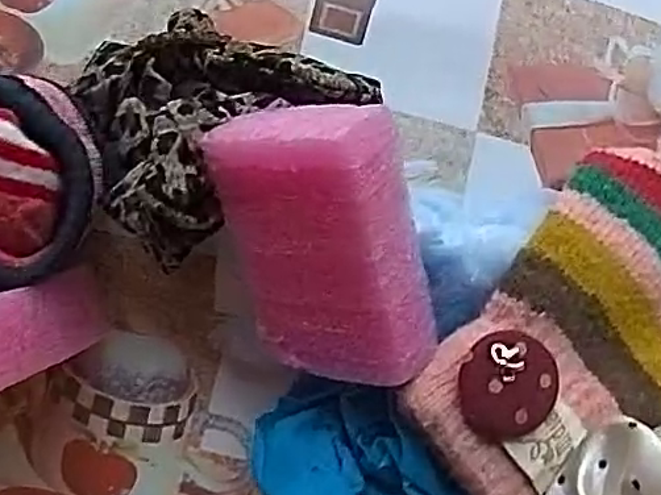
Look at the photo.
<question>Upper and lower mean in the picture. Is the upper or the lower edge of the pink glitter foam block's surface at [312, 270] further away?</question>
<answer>Lower.</answer>
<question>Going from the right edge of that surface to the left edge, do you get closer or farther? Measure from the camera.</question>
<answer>Farther.</answer>
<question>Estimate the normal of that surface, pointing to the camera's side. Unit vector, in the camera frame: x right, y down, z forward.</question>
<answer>x=-0.47, y=0.47, z=-0.75</answer>
